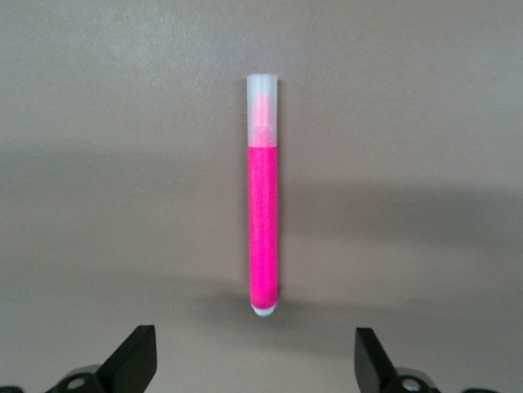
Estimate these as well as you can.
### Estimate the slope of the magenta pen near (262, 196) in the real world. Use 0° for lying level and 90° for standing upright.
2°

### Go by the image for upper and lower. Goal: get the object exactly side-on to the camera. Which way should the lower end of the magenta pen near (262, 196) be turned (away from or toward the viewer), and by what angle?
turn it toward the viewer by 11°

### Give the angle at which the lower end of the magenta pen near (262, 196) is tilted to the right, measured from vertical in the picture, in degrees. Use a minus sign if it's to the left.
1

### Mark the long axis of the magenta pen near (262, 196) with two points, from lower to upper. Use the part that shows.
(264, 316) and (261, 74)

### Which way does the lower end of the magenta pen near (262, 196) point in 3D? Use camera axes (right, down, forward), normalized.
(0.01, 0.99, 0.16)

